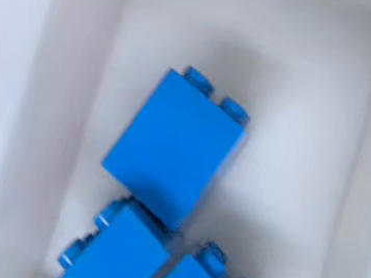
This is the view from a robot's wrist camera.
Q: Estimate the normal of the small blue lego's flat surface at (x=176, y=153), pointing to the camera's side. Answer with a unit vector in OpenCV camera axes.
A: [-0.10, -0.05, -0.99]
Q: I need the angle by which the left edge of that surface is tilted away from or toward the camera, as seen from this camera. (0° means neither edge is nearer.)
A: away by 7 deg
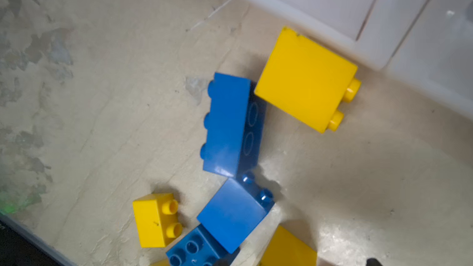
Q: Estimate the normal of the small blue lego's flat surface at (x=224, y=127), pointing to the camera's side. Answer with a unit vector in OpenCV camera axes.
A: [-0.40, 0.07, -0.91]
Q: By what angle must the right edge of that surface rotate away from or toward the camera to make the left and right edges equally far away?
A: turn it away from the camera by 27 deg
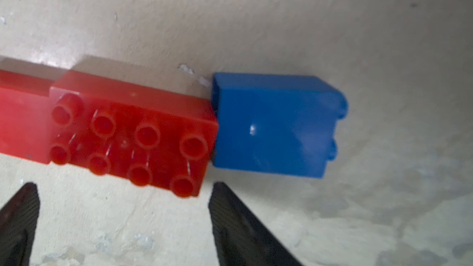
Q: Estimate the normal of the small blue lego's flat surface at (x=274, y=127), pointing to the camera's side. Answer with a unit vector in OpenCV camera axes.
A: [0.20, 0.51, -0.84]
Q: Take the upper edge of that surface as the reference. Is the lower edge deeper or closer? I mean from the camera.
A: deeper
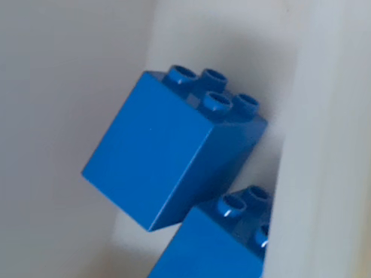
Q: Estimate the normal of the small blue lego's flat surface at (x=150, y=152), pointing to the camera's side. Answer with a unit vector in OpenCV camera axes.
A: [-0.58, 0.04, -0.82]
